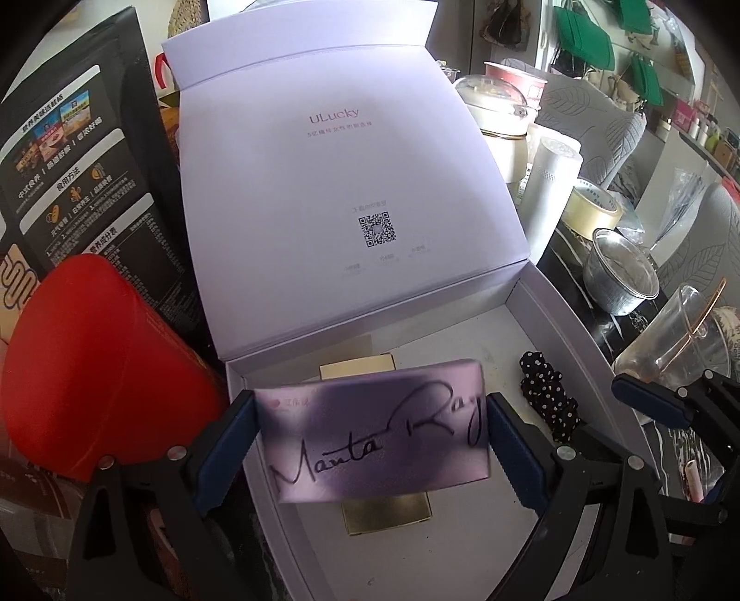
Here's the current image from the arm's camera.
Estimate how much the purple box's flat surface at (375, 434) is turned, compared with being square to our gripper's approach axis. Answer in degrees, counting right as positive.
2
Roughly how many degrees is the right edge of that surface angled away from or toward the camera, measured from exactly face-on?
4 degrees away from the camera.
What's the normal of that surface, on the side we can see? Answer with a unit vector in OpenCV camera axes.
x=0.05, y=-0.37, z=-0.93
